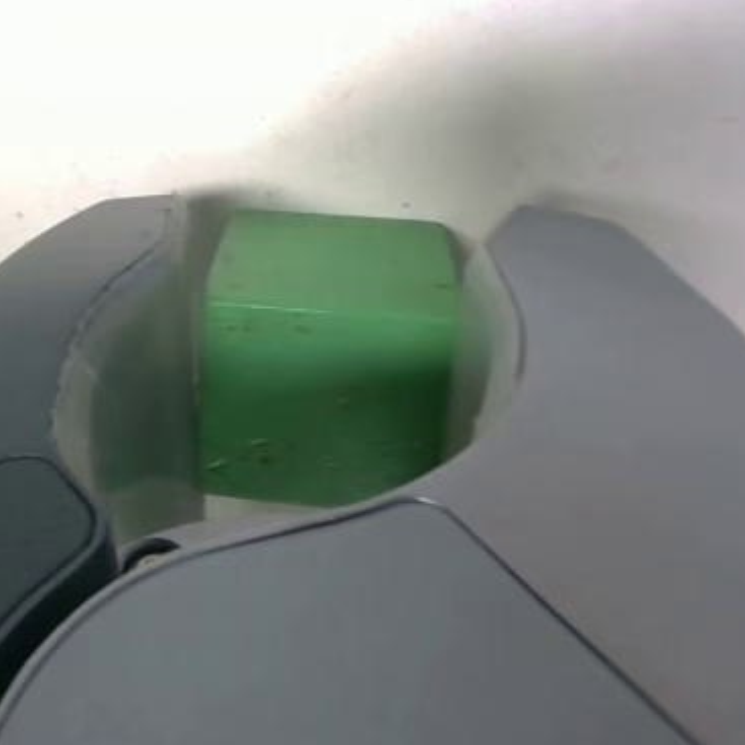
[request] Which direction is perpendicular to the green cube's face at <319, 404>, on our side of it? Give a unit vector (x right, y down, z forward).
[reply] x=0.00, y=0.44, z=-0.90
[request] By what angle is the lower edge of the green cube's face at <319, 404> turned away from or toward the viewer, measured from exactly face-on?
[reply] Away from the viewer by 28 degrees
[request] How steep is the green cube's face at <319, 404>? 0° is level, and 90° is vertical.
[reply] 6 degrees
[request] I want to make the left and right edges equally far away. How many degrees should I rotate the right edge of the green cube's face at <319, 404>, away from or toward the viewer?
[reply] Turn it away from the viewer by 4 degrees
